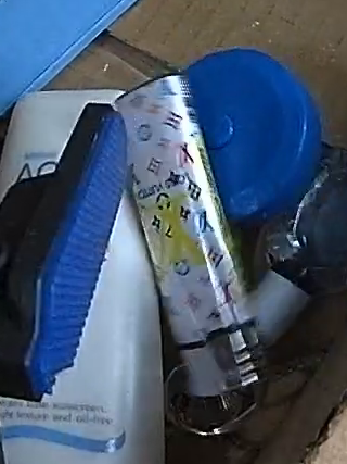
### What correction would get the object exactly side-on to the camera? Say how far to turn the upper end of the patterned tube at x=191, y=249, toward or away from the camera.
turn it 2° toward the camera

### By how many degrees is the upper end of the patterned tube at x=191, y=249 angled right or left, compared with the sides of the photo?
15° left

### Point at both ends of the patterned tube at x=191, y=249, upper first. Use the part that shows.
x=148, y=79 and x=238, y=415

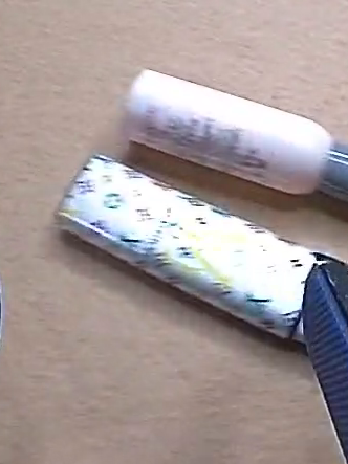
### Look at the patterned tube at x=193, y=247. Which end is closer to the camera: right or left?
right

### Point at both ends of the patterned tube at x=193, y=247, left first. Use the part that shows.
x=70, y=182 and x=318, y=310

